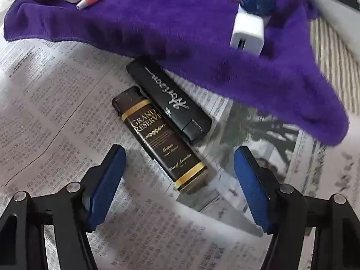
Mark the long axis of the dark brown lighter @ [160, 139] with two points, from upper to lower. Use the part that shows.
[122, 91] and [199, 185]
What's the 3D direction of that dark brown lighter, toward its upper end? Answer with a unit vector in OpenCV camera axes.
(-0.64, -0.72, 0.27)
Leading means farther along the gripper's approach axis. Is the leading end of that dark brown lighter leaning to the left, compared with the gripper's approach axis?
yes
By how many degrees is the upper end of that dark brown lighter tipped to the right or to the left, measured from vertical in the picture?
39° to the left
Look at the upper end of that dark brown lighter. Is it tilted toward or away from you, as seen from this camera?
away from me
